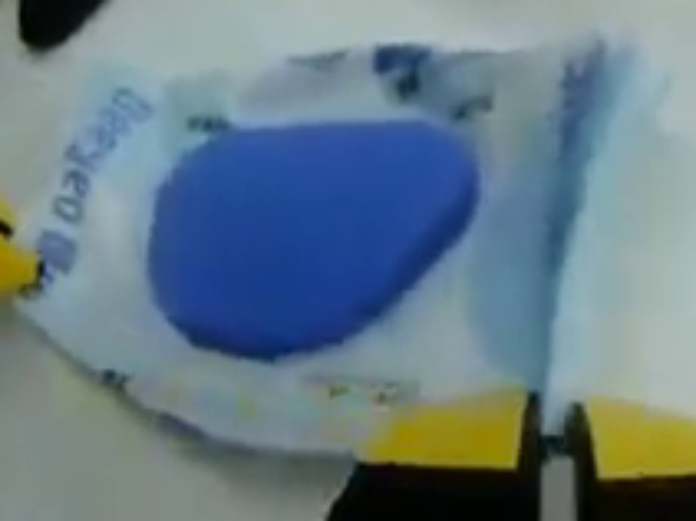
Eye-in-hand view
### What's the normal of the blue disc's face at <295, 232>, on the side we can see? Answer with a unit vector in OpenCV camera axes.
[-0.46, -0.47, -0.75]

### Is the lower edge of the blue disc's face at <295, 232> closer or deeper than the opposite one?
Closer.

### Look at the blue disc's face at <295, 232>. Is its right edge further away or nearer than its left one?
Nearer.

